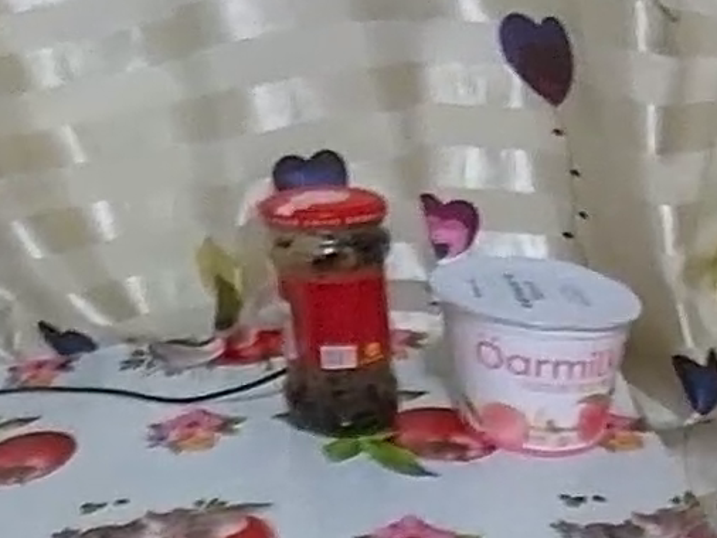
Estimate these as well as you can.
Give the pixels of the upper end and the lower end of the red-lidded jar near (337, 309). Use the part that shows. (328, 186) and (343, 433)
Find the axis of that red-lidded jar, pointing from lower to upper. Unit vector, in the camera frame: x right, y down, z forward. (-0.02, -0.95, -0.32)
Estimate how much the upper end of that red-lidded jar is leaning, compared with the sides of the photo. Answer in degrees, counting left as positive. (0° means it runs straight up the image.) 4
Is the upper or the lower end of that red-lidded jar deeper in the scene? lower
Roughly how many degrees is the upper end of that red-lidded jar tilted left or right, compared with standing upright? right by 2 degrees
